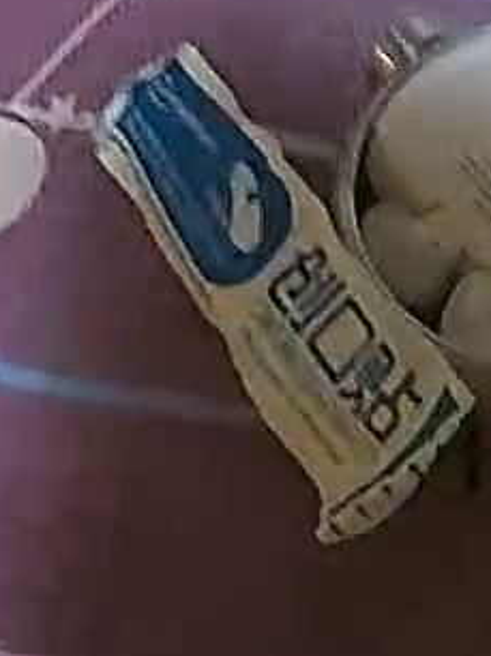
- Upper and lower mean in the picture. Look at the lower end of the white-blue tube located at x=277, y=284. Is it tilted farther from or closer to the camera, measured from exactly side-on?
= Closer
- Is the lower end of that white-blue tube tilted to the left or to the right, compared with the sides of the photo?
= Right
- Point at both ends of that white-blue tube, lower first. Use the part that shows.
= x=423, y=491 and x=148, y=65
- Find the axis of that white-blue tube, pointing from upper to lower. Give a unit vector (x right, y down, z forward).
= x=0.47, y=0.69, z=-0.55
